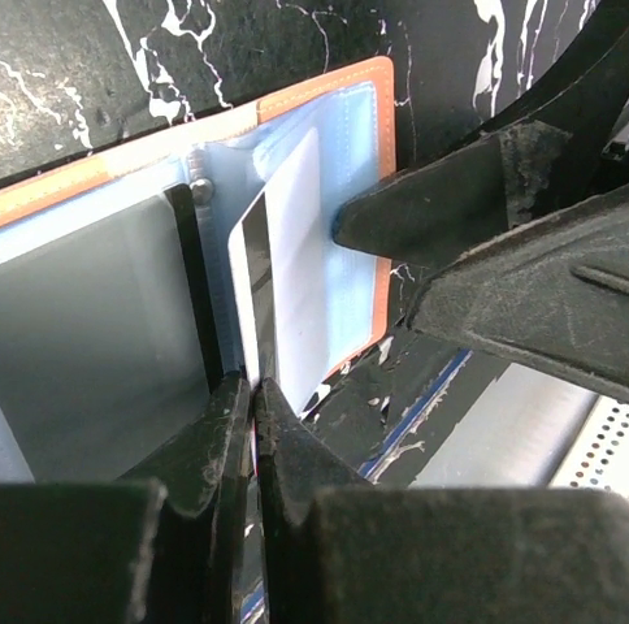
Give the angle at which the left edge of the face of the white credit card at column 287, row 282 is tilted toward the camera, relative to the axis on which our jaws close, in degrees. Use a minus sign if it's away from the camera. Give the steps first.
Normal (right, down, forward): (0.91, 0.22, -0.35)
Line between the fingertips: (0.99, 0.00, 0.10)
Result: 61
